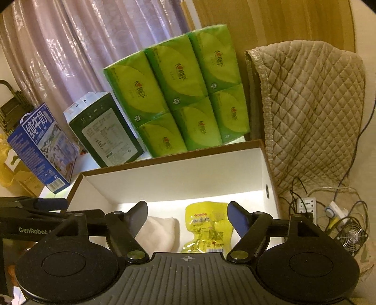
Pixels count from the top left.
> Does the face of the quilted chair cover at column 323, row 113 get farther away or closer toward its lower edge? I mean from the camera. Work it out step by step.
Normal (right, down, forward): x=-0.03, y=0.54, z=-0.84
Result: Farther away
